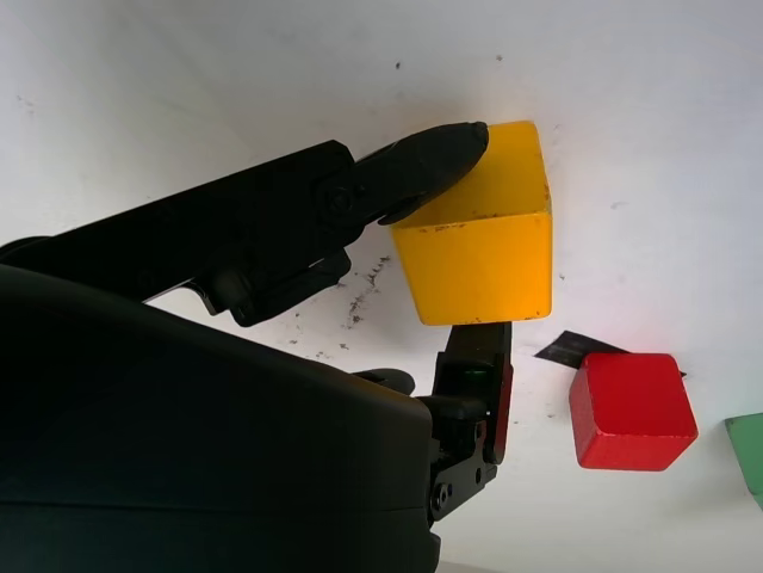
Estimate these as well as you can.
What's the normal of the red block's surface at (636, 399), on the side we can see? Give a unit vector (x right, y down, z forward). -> x=-0.16, y=-0.67, z=-0.73
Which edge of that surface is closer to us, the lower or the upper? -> the lower edge
